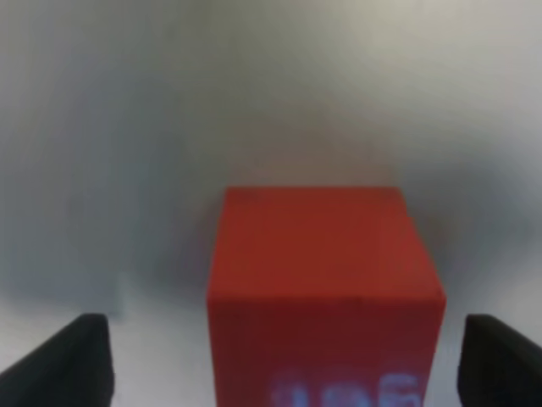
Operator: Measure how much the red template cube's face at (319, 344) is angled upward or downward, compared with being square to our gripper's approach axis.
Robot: 4 degrees downward
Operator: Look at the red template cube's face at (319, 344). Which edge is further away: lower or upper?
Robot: the lower edge
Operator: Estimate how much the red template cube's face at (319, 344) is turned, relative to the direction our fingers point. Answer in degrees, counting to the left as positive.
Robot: 0
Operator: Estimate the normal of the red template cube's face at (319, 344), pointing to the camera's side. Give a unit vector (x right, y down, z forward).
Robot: [-0.01, 0.45, -0.89]
